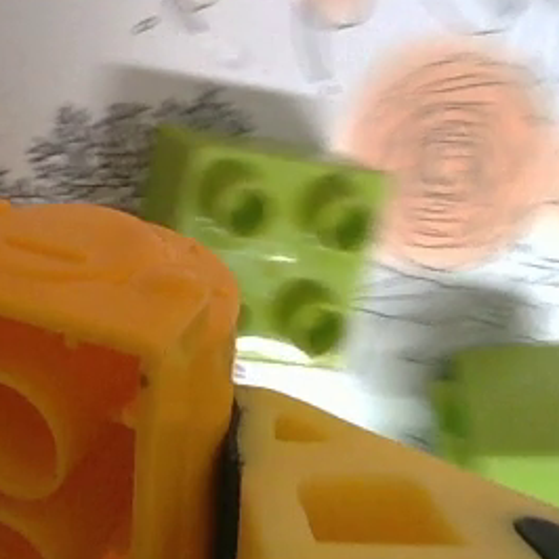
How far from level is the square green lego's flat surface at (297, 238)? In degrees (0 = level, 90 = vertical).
4 degrees
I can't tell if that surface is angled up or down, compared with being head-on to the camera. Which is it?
Down
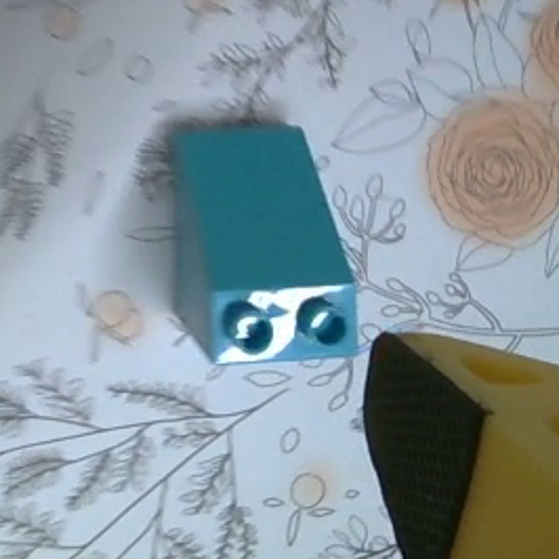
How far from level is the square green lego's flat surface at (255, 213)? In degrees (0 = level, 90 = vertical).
49 degrees
